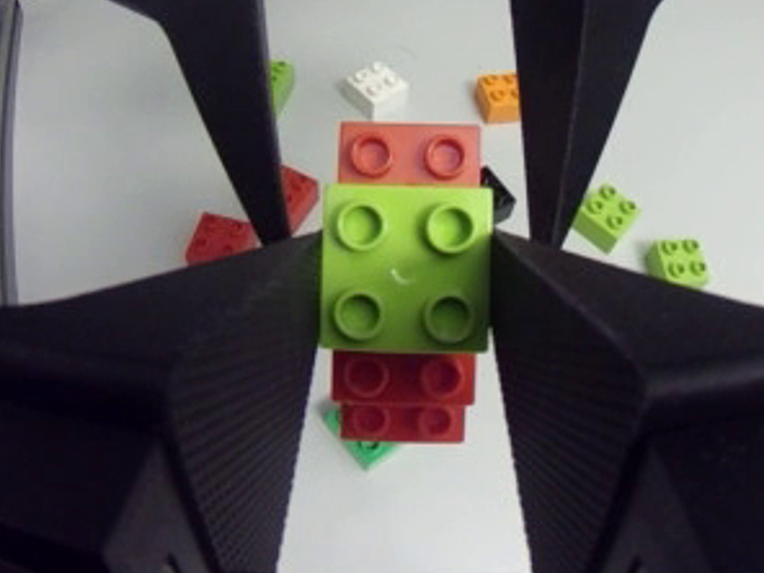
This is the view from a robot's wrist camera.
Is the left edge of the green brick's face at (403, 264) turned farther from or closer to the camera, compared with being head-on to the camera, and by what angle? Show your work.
Normal (right, down, forward): (-0.05, 0.13, -0.99)
Result: 1 degree farther
